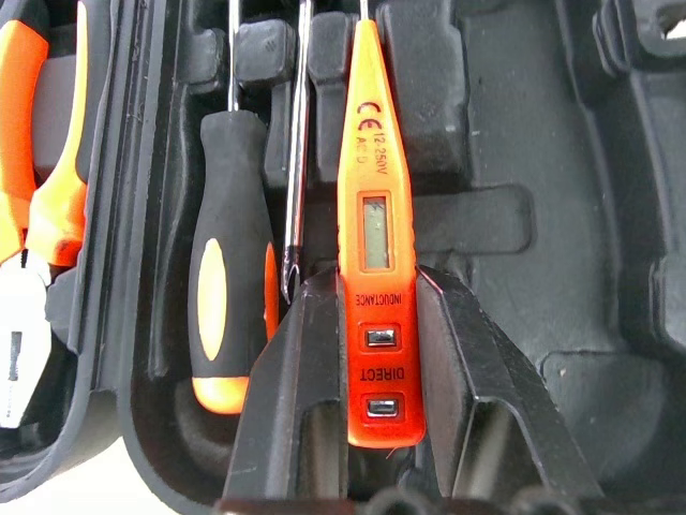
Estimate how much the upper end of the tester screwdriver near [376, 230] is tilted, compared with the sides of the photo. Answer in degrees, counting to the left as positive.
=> 3
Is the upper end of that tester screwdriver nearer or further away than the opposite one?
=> further away
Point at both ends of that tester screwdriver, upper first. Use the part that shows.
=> [362, 0] and [389, 447]
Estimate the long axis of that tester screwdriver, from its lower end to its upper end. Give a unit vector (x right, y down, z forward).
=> x=-0.04, y=-0.97, z=0.24
